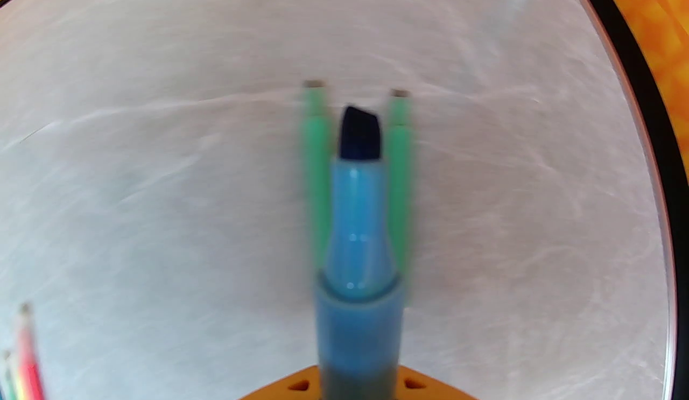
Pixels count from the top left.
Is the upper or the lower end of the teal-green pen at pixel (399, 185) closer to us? the lower end
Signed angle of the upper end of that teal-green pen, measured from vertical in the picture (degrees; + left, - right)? 0
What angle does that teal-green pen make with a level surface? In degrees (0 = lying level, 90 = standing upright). 1 deg
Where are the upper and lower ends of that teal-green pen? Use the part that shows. (397, 89) and (399, 281)
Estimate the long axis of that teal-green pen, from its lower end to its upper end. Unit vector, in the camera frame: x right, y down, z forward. [0.03, -0.98, 0.21]
